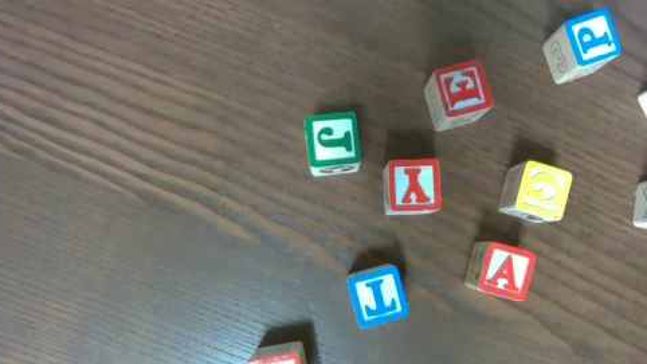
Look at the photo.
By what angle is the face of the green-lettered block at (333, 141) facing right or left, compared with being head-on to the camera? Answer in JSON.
{"direction": "left", "degrees": 1}

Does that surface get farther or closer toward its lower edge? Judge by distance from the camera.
Closer

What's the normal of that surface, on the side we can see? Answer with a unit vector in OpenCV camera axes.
(-0.04, -0.14, -0.99)

